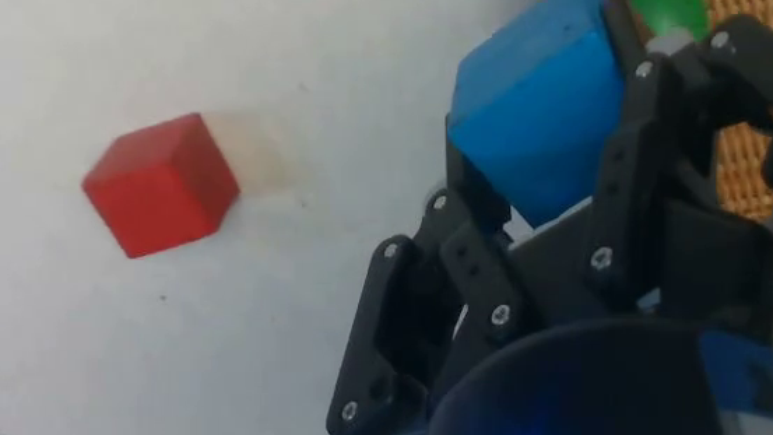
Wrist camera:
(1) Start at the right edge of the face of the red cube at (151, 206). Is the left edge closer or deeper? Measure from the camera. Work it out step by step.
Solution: Normal (right, down, forward): [-0.09, 0.55, -0.83]
Result: Deeper.
